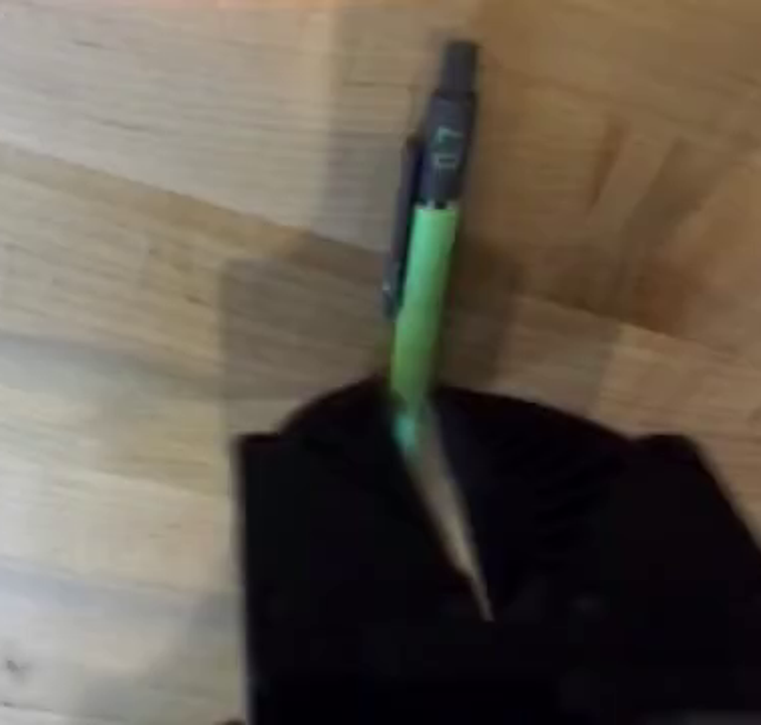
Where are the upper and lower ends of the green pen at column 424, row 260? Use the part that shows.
column 451, row 42 and column 398, row 458
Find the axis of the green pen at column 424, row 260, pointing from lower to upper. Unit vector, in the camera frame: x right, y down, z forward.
[0.08, -0.83, -0.55]
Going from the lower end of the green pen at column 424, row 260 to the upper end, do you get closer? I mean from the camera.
Yes
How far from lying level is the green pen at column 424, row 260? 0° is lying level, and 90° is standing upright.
0°
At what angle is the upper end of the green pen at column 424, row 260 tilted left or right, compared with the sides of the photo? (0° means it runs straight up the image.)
7° right
